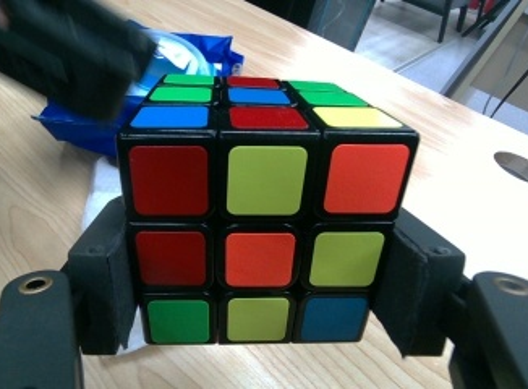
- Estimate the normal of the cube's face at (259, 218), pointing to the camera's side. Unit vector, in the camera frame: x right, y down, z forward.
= (0.13, 0.43, -0.89)
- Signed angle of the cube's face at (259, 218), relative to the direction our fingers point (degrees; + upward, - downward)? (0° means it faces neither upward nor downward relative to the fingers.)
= -8
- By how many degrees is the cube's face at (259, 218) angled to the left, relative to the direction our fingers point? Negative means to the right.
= -1
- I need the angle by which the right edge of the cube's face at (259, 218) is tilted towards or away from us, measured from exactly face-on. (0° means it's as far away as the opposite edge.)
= away from us by 8°
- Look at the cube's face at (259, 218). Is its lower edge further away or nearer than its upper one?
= further away
